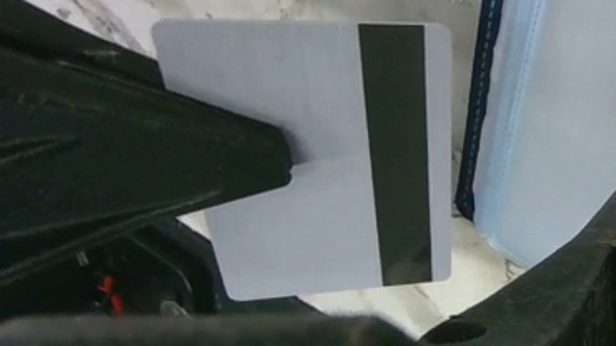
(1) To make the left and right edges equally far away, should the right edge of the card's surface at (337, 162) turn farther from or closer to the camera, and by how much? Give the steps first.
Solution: Normal (right, down, forward): (-0.17, 0.65, -0.75)
Result: Turn it farther from the camera by 11°
